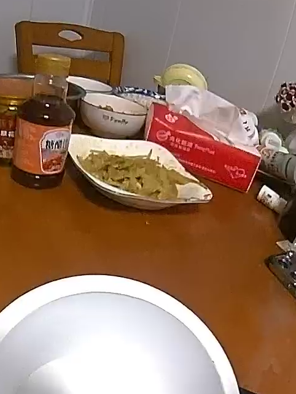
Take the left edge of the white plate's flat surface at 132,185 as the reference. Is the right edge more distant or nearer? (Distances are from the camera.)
more distant
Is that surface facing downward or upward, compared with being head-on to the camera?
up
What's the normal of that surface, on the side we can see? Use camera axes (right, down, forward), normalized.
(0.29, -0.82, -0.49)
